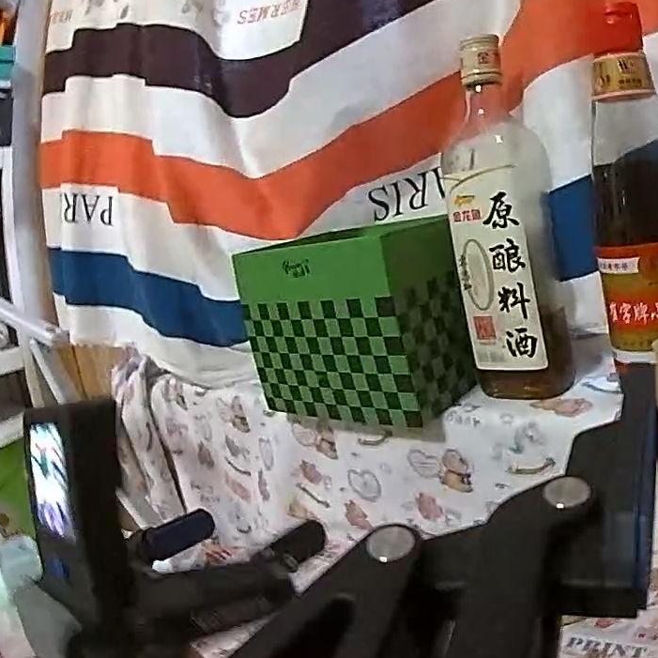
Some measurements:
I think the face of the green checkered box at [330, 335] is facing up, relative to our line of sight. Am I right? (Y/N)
N
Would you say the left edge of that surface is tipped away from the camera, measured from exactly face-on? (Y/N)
Y
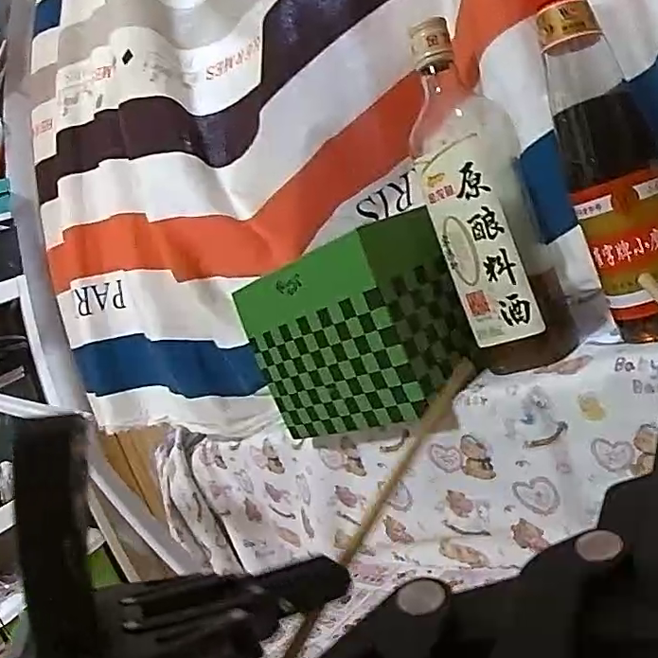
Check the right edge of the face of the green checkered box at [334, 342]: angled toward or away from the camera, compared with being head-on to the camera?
Toward.
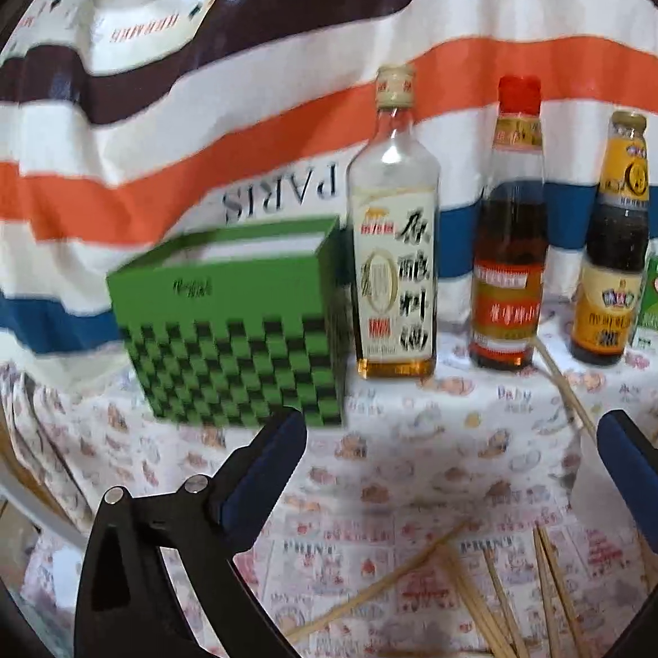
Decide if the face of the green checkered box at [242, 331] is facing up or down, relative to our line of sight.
Down.
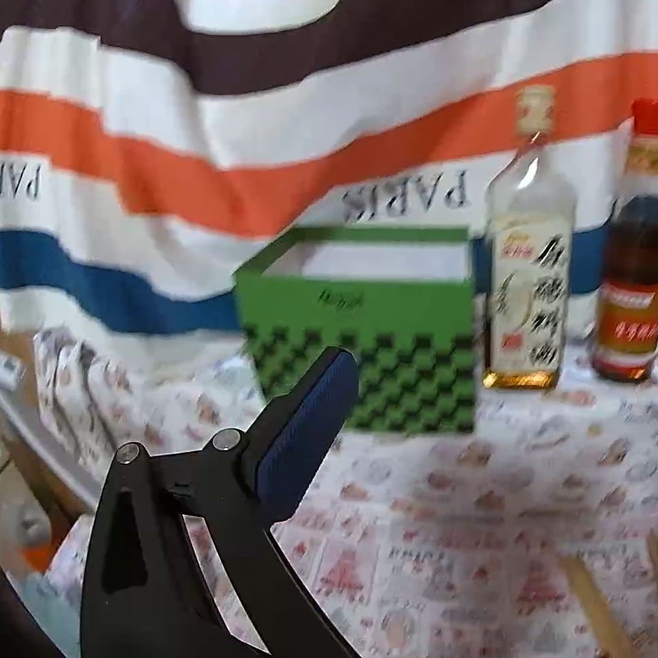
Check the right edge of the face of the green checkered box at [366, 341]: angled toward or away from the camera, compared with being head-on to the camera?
Toward.
